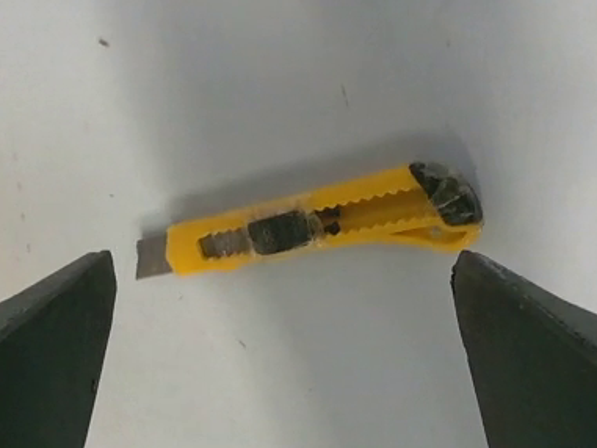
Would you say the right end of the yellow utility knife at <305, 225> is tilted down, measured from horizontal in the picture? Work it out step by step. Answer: Ends: right <477, 190>; left <133, 259>
Result: No.
